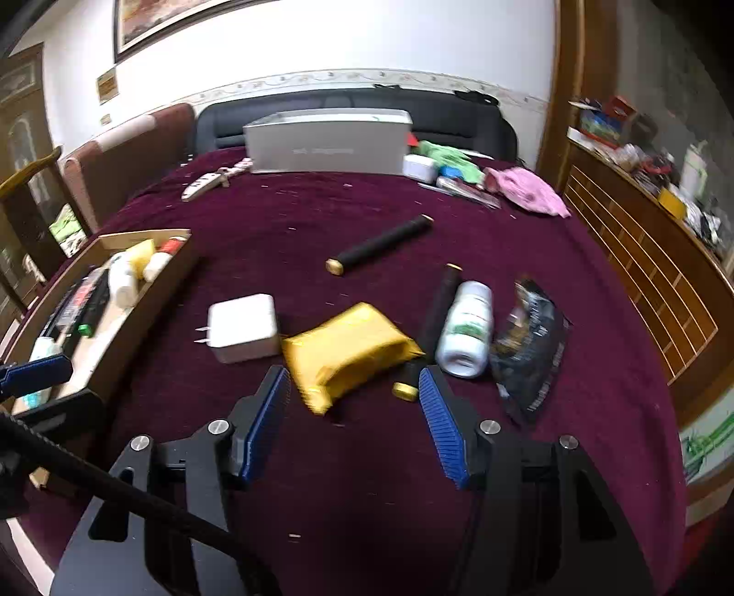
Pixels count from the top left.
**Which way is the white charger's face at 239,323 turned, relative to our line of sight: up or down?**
up

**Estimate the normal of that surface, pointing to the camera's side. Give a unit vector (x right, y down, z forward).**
x=0.04, y=-0.69, z=-0.72

